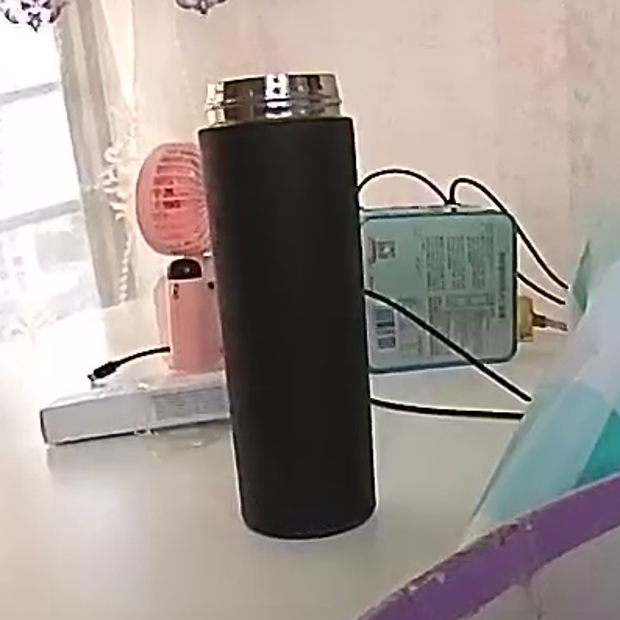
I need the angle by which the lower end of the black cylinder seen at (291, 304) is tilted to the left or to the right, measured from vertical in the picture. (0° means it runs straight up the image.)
To the right by 4 degrees
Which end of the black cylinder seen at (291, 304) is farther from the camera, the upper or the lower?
The lower end
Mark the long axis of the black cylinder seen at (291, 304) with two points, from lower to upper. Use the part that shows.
(309, 538) and (273, 75)
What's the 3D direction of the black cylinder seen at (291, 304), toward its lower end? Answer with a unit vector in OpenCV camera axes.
x=0.06, y=0.98, z=0.18
